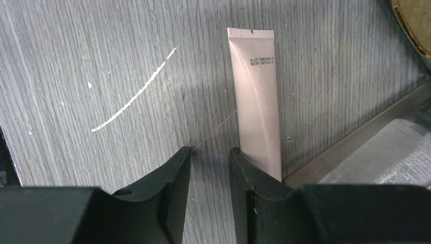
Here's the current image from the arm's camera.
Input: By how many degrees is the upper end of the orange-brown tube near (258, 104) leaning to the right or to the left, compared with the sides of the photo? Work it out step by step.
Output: Ends: upper (249, 23); lower (267, 181)
Result: left by 6°
